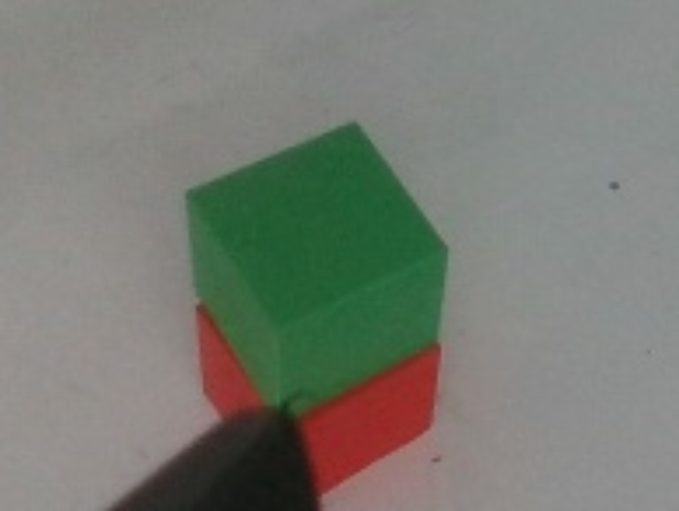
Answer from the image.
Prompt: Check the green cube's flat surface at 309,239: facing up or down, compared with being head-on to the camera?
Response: up

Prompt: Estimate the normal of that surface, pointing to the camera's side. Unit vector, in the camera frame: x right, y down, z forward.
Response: [0.01, -0.56, -0.83]

